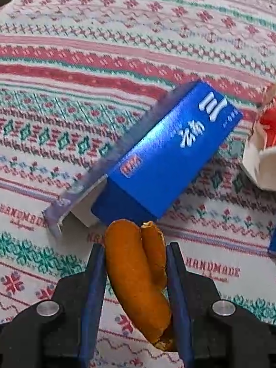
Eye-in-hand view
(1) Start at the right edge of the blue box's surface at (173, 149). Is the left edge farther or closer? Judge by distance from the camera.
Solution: Closer
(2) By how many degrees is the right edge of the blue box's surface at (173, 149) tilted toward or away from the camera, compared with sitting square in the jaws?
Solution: 7° away from the camera
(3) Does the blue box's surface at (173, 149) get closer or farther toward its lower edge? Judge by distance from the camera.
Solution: Closer
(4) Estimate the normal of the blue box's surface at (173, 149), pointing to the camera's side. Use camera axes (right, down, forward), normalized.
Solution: [0.14, -0.32, -0.94]
